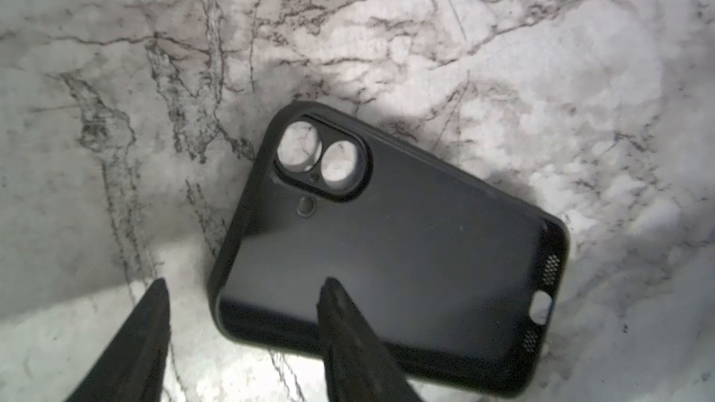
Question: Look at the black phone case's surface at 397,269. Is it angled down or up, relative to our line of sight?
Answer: Down

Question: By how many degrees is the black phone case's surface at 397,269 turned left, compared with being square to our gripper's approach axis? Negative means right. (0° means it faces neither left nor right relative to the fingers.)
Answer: -17

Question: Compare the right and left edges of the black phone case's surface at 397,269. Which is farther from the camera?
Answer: Right

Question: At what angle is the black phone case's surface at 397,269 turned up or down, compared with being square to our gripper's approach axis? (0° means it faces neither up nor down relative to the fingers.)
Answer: 23° up

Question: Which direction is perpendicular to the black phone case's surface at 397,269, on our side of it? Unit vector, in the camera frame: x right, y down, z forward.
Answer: (0.56, 0.27, -0.78)

